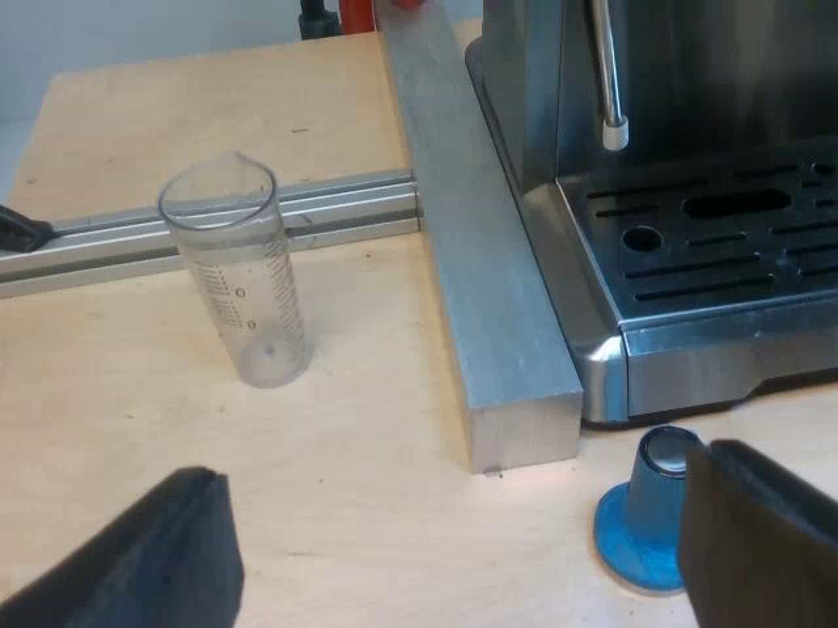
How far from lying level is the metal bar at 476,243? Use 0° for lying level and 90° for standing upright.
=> 1°
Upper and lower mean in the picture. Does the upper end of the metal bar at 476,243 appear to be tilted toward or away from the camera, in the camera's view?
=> away from the camera
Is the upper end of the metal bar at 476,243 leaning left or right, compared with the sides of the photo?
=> left
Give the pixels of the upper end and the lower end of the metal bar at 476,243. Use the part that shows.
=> 409,5 and 539,465
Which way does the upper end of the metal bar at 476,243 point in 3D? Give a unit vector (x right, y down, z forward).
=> (-0.13, -0.69, 0.71)
